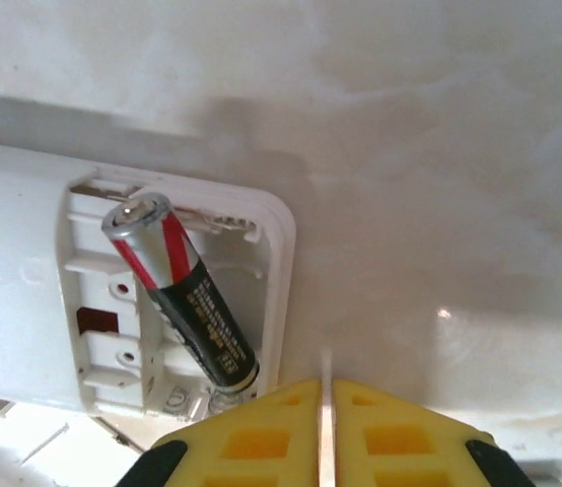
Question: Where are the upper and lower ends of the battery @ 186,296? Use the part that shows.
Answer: 125,201 and 246,388

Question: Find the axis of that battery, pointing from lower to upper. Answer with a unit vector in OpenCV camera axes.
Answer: x=-0.35, y=-0.80, z=-0.48

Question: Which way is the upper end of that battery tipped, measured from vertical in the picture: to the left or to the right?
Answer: to the left

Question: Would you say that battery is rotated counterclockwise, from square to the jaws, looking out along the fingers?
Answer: yes

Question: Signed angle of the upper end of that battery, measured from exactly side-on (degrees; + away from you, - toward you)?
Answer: -31

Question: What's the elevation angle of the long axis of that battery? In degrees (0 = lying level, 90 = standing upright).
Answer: 10°

